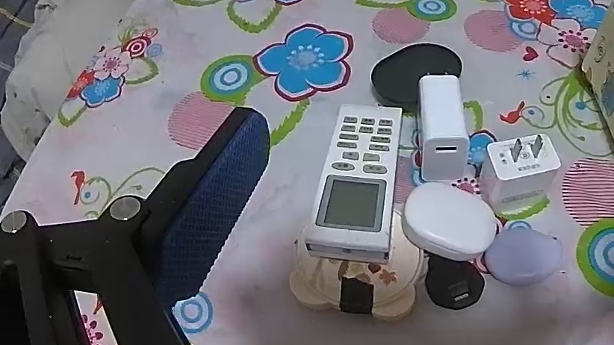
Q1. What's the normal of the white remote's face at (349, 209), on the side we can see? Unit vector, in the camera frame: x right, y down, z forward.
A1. [-0.18, -0.63, -0.76]

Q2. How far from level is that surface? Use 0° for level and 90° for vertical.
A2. 5°

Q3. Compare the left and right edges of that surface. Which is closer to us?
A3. right

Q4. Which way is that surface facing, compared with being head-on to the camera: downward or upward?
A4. up

